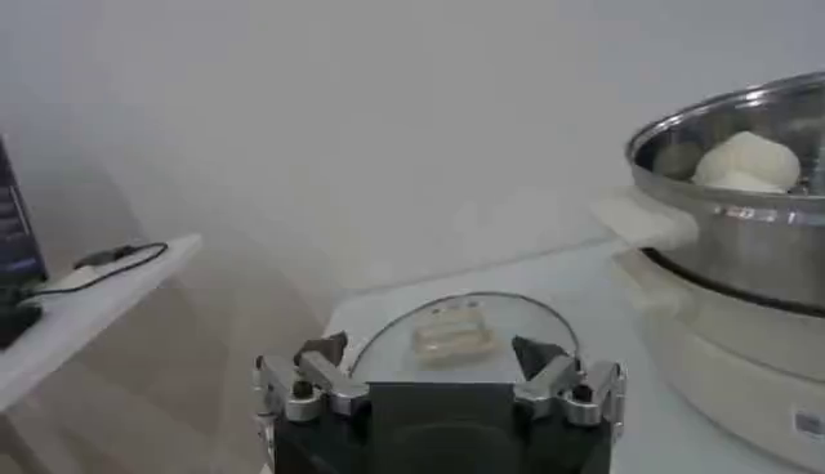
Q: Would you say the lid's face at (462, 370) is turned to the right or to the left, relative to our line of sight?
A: Left.
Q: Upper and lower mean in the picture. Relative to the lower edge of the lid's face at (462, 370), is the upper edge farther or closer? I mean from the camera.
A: Farther.
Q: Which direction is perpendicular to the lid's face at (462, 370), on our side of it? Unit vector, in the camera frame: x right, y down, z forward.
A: [-0.28, -0.88, -0.38]
